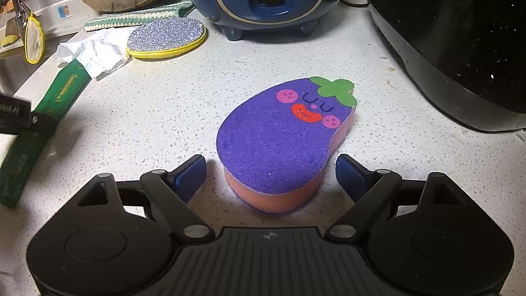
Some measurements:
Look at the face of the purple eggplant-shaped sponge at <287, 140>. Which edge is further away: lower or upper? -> Upper.
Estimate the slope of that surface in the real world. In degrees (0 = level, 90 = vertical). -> 2°.
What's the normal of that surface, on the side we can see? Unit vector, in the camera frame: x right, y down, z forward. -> x=-0.02, y=-0.60, z=-0.80
